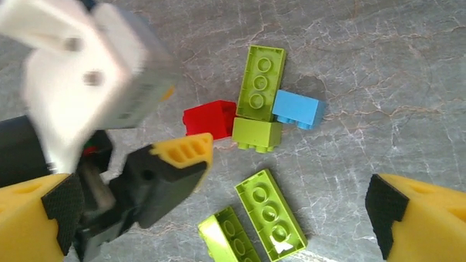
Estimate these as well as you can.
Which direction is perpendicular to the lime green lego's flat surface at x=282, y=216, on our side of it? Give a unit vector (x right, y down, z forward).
[-0.42, 0.01, -0.91]

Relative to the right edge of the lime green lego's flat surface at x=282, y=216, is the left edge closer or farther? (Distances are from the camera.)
Farther

